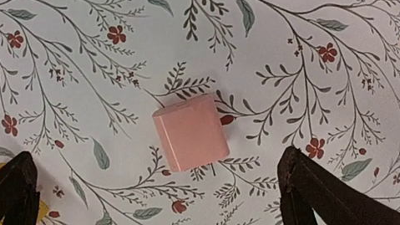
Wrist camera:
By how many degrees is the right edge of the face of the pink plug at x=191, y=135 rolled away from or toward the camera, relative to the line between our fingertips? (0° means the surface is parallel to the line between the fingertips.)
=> toward by 5 deg
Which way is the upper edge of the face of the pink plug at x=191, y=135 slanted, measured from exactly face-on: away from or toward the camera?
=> toward
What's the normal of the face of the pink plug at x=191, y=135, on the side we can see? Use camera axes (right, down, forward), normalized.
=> x=0.06, y=0.20, z=-0.98
